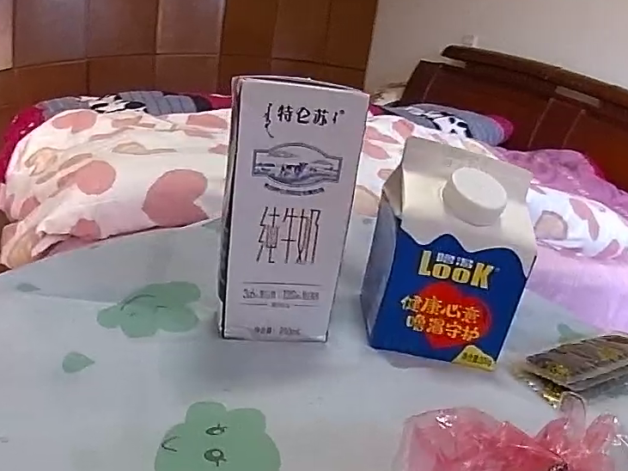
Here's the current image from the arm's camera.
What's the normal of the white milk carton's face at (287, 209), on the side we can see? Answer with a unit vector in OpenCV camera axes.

[0.17, 0.31, -0.93]

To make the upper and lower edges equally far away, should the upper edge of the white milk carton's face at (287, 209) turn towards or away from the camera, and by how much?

turn it 15 degrees away from the camera

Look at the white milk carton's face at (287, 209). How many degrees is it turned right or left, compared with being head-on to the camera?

8 degrees right

